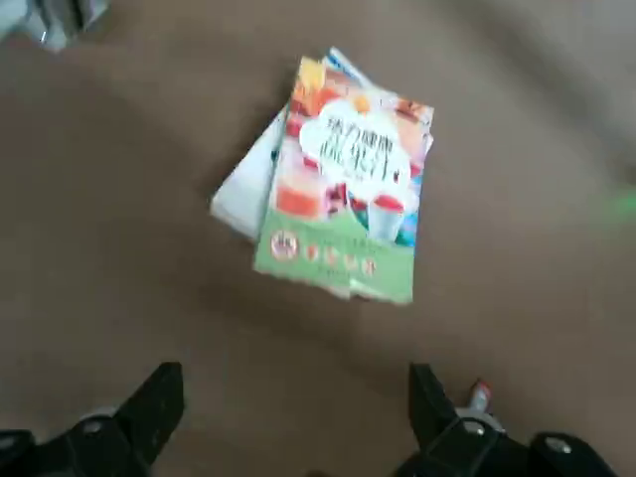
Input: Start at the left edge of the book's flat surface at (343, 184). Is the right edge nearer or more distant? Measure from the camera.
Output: more distant
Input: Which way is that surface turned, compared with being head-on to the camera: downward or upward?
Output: up
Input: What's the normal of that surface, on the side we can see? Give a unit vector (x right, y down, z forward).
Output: [0.30, -0.20, -0.93]
